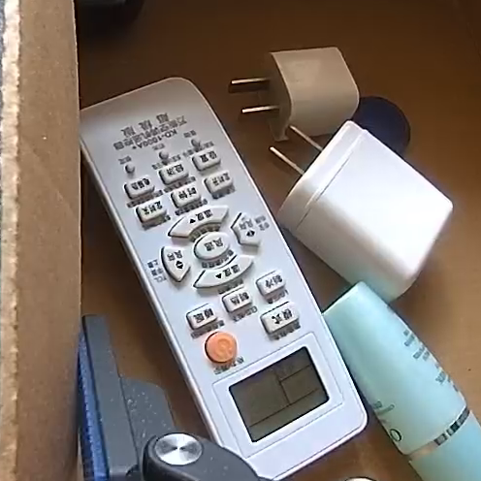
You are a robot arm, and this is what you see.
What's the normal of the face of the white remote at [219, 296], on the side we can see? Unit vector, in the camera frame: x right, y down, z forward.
(0.28, -0.30, -0.91)
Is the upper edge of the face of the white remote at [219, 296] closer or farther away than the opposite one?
Farther away
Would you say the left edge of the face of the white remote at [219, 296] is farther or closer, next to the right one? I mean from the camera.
Closer
